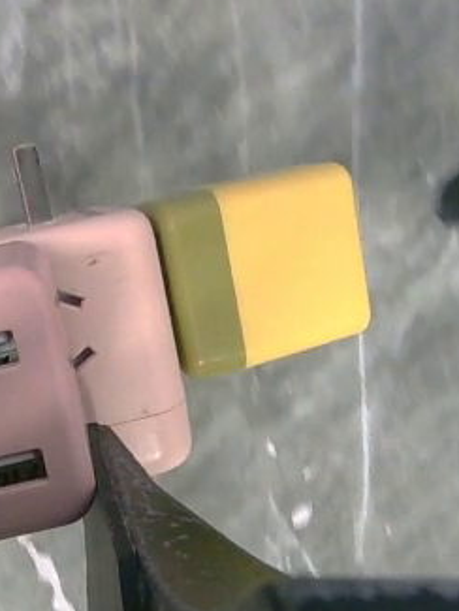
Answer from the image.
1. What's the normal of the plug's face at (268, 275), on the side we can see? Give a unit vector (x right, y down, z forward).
(0.36, 0.16, -0.92)
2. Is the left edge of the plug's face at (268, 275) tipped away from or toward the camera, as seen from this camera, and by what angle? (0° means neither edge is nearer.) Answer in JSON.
{"direction": "toward", "degrees": 24}
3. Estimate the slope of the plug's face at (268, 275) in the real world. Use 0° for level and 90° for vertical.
8 degrees
